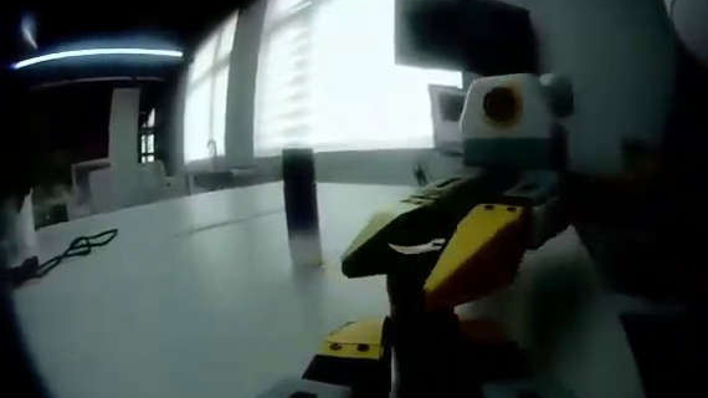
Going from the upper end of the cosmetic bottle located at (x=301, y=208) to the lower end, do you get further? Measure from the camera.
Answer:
yes
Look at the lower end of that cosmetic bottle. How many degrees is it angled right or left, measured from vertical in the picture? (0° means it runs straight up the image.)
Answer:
5 degrees right
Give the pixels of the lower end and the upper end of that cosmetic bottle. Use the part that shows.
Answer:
(x=308, y=268) and (x=298, y=148)
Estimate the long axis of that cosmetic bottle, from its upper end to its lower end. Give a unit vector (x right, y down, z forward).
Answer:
(0.05, 0.98, 0.17)
